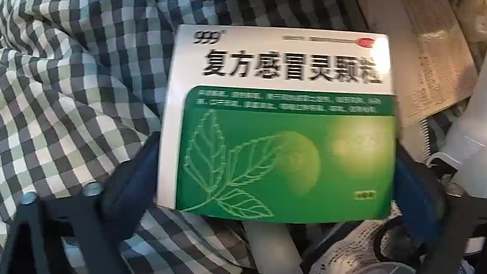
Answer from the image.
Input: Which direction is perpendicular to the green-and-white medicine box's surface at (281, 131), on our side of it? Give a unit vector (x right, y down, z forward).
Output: (-0.11, -0.04, -0.99)
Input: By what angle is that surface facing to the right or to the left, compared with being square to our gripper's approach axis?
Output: 1 degree left
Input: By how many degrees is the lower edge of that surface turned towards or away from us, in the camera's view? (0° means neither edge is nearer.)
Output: 3 degrees towards
